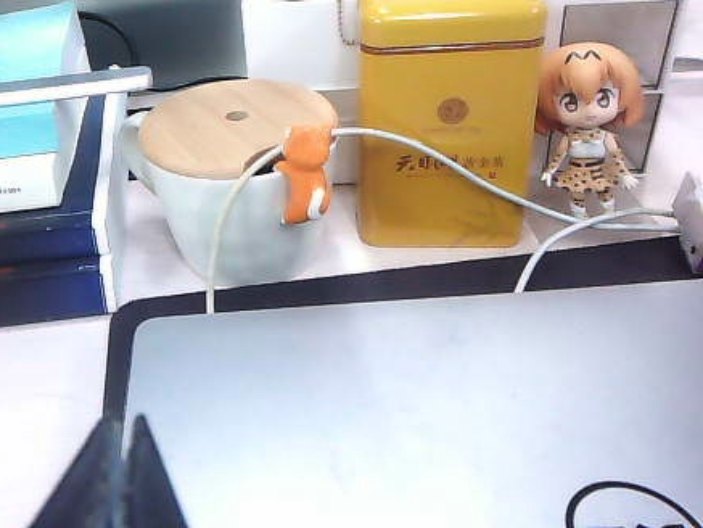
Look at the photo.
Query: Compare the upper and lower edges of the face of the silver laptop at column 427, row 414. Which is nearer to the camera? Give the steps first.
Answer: Normal (right, down, forward): x=0.01, y=-0.79, z=-0.61
Result: Lower.
